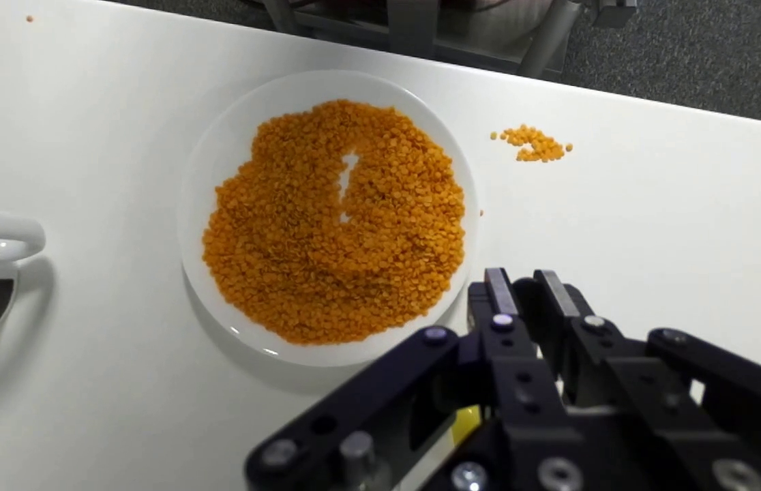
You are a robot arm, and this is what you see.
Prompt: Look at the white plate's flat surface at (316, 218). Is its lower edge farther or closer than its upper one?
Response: Closer

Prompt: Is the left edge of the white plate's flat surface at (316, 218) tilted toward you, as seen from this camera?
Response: No

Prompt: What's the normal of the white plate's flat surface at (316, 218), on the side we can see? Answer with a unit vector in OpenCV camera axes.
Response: [-0.18, -0.17, -0.97]

